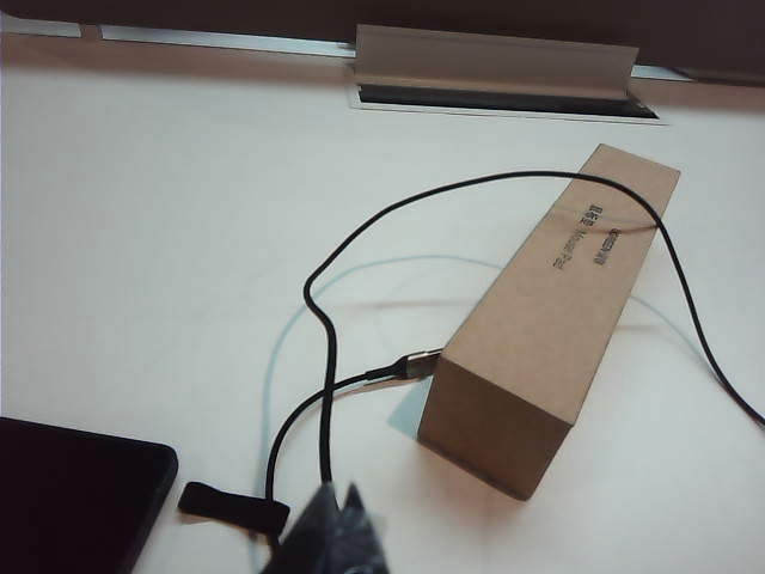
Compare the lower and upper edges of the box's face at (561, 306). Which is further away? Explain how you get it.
Normal (right, down, forward): [0.10, -0.75, -0.66]
Result: upper
